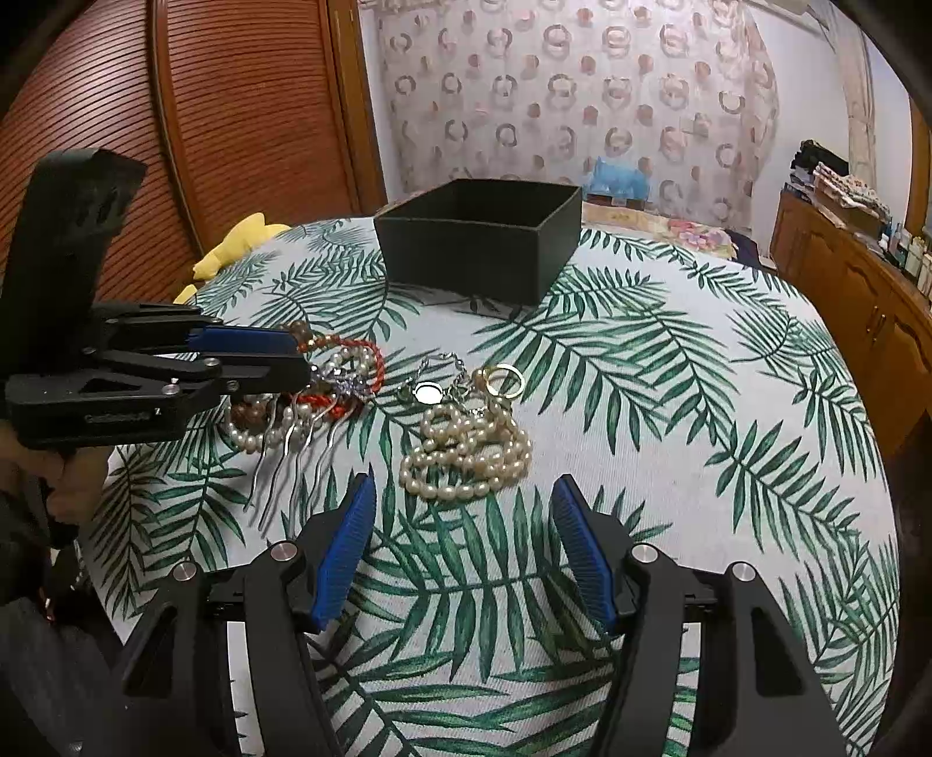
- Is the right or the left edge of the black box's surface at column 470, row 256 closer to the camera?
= right
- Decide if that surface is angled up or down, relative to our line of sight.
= down
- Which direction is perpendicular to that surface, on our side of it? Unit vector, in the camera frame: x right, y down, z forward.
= [-0.47, 0.65, -0.59]
